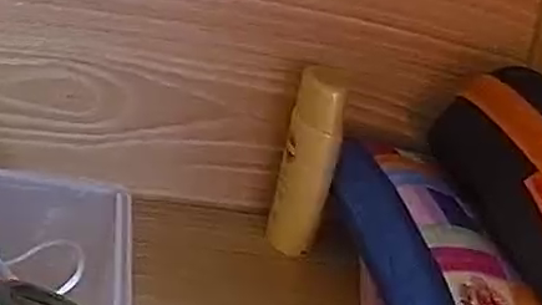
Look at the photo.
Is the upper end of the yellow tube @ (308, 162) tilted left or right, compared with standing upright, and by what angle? left by 1°
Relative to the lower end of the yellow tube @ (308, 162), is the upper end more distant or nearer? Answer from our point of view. nearer
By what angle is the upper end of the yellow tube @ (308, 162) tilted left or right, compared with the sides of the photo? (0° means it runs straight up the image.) right by 13°
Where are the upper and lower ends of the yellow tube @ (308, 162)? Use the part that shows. (327, 68) and (285, 256)
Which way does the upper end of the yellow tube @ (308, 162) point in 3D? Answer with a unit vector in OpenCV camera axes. x=0.20, y=-0.91, z=-0.35
